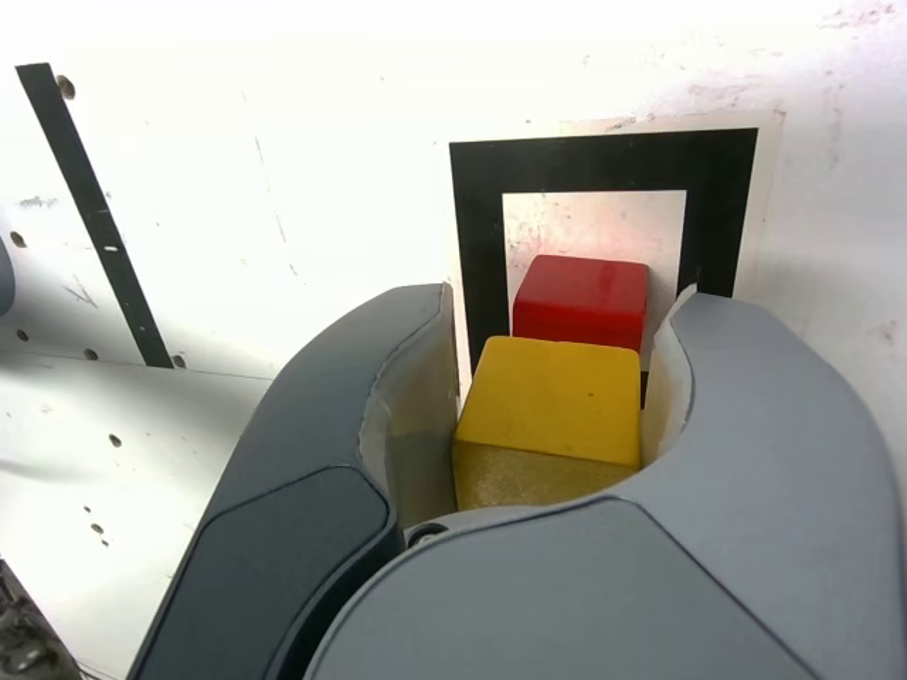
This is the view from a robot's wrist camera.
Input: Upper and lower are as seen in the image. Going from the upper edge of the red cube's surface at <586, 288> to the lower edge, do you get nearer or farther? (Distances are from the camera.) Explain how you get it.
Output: Normal (right, down, forward): [-0.01, -0.85, -0.52]
Result: nearer
